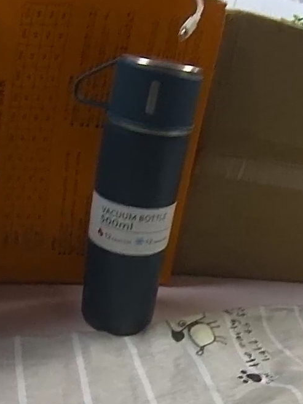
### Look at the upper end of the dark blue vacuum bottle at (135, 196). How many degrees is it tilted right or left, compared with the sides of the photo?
Right by 11 degrees.

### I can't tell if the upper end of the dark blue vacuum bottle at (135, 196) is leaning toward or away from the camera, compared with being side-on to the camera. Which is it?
Toward.

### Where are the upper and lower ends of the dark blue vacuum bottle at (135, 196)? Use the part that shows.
(164, 60) and (113, 334)

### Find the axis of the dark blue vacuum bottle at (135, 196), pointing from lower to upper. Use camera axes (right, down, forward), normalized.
(0.18, -0.92, -0.33)

